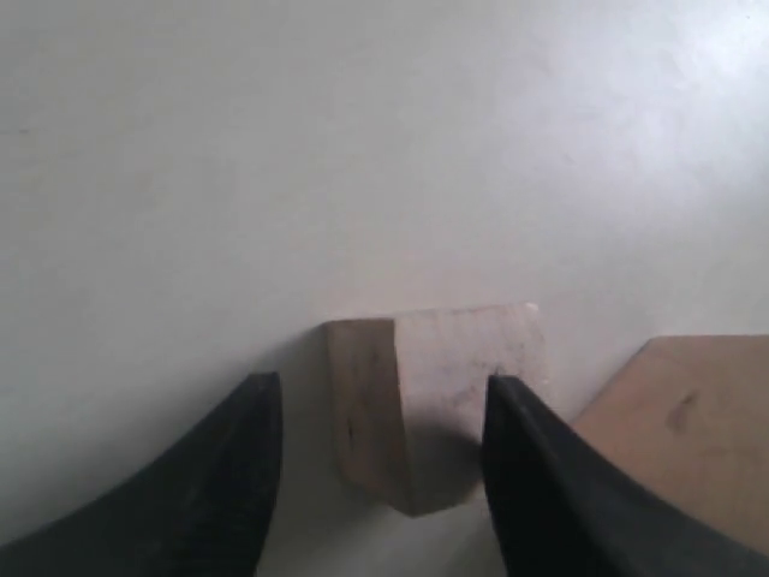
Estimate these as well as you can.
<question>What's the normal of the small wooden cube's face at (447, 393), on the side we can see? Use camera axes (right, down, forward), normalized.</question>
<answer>(0.50, -0.15, -0.85)</answer>
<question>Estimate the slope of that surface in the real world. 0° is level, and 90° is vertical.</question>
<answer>6°</answer>
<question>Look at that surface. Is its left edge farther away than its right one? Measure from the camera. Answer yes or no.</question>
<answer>No</answer>
